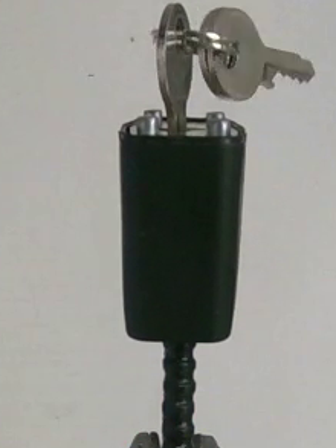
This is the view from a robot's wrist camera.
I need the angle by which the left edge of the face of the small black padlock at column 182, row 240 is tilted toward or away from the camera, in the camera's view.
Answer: 5° away from the camera
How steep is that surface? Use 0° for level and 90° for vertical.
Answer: 14°
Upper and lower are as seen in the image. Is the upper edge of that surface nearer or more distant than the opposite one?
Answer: nearer
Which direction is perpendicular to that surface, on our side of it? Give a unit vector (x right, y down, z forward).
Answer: (-0.10, 0.21, -0.97)
